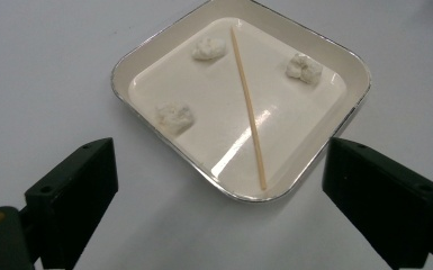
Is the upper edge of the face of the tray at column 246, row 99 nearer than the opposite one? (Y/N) N
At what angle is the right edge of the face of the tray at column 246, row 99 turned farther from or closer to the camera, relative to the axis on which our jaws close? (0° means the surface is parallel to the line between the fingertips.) 1 degree closer to the camera
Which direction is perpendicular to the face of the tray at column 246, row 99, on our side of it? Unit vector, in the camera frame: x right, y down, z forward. (0.06, -0.48, -0.88)
